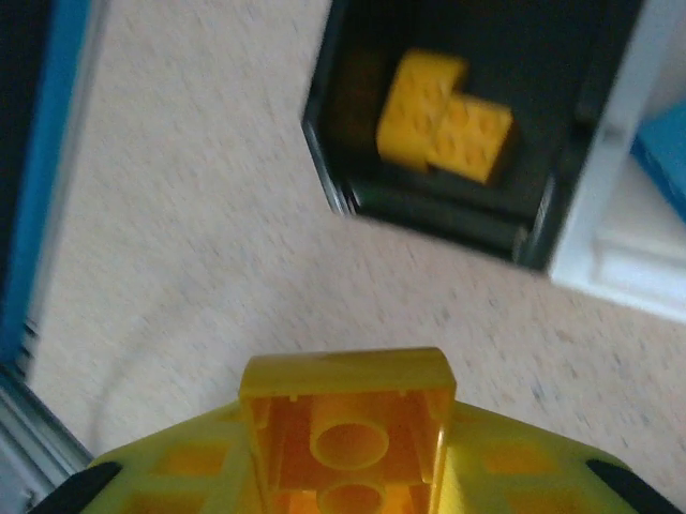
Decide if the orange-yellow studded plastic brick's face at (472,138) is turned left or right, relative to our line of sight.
left

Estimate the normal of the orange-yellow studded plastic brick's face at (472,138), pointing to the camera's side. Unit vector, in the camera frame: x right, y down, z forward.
[-0.47, 0.02, -0.88]

